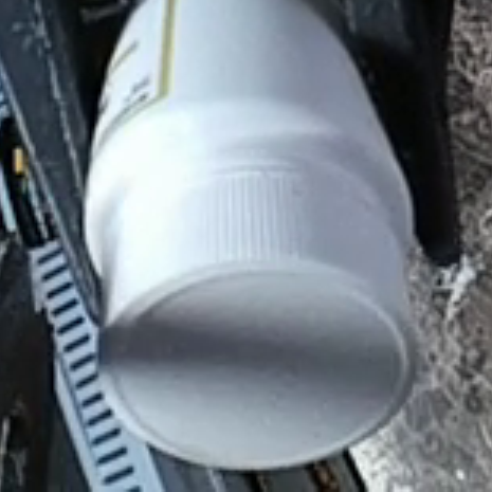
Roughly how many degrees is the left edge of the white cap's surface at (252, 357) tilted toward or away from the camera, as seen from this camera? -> away by 2 deg
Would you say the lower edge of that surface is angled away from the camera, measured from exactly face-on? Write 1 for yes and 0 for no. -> 1
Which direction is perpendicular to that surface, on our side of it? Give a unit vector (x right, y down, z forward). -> (-0.04, 0.59, -0.80)
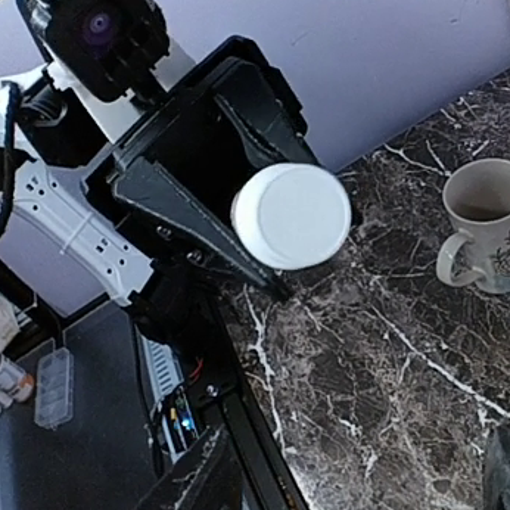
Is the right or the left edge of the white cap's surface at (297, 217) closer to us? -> left
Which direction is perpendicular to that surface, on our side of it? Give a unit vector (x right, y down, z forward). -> (0.11, 0.09, -0.99)
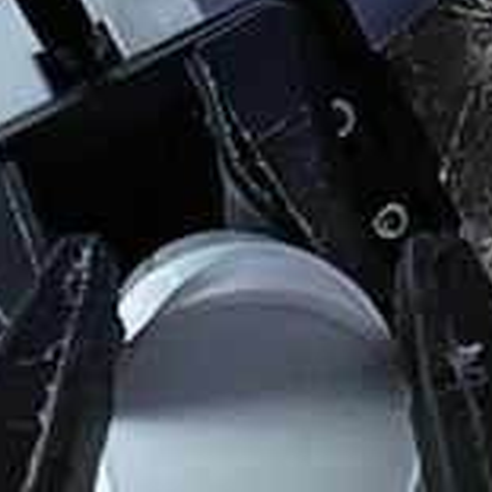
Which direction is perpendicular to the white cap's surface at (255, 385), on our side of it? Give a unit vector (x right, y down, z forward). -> (0.07, 0.05, -1.00)
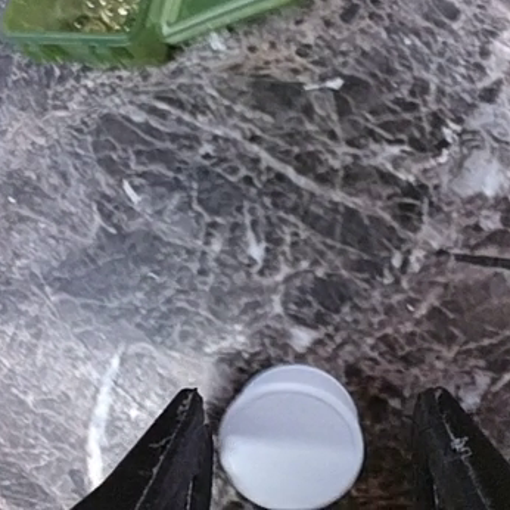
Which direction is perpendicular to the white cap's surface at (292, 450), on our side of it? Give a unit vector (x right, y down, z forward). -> (-0.16, 0.07, -0.98)
